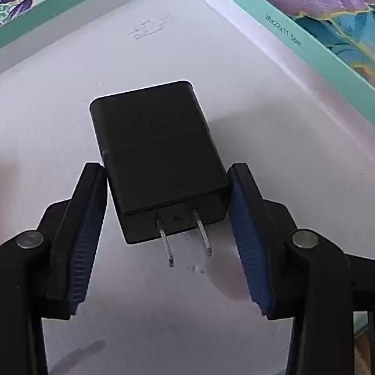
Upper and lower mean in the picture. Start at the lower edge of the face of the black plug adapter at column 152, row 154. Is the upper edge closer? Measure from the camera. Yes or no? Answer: no
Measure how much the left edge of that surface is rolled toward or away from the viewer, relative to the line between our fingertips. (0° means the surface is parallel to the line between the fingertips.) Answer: away by 4°
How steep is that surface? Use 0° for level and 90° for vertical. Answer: 12°
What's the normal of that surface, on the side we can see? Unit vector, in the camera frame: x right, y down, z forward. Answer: [-0.01, -0.45, -0.89]
